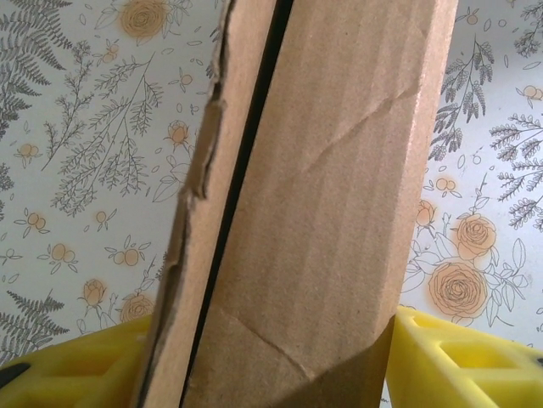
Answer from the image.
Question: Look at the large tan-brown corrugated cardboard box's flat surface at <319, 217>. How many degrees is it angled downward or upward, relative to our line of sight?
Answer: Upward by 7°.

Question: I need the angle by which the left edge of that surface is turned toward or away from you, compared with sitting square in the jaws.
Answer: Away from me by 4°.

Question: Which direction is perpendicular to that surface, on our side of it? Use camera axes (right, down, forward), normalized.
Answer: x=-0.09, y=-0.16, z=-0.98

